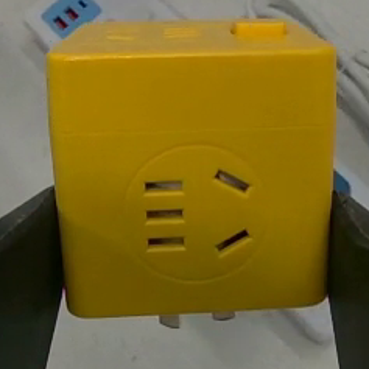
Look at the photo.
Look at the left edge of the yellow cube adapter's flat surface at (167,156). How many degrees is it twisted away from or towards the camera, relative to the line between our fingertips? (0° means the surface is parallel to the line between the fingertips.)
towards by 5°
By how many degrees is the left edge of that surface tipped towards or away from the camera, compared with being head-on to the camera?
0°
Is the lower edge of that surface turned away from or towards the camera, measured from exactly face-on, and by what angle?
away by 17°
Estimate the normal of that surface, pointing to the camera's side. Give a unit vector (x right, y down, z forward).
(0.03, 0.34, -0.94)
